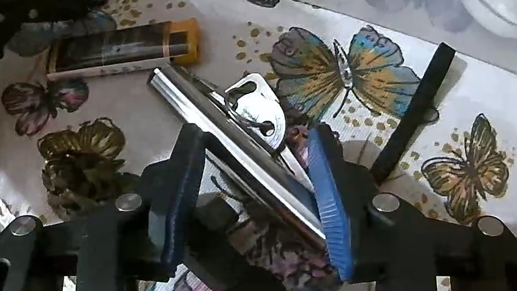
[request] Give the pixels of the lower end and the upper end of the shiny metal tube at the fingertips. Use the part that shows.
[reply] x=328, y=244 and x=162, y=62
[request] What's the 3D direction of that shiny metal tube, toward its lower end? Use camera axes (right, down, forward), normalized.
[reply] (0.65, 0.69, -0.31)
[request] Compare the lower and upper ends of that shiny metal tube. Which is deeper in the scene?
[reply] upper
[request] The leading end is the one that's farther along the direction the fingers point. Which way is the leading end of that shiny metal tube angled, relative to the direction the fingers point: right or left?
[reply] left
